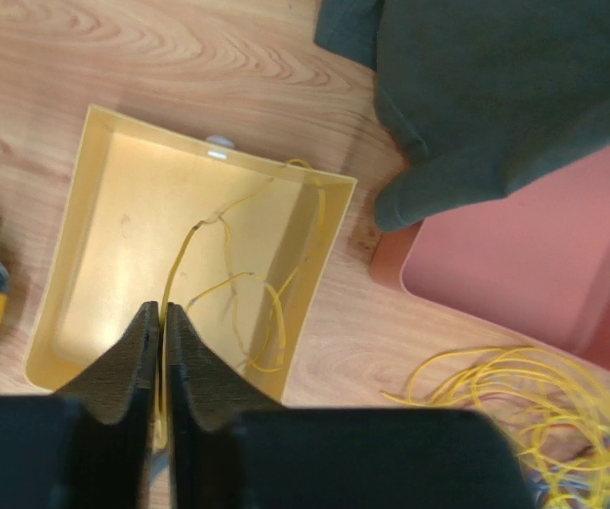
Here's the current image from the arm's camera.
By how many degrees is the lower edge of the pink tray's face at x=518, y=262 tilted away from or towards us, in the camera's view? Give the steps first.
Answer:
Normal (right, down, forward): (0.23, 0.06, -0.97)
Result: away by 5 degrees
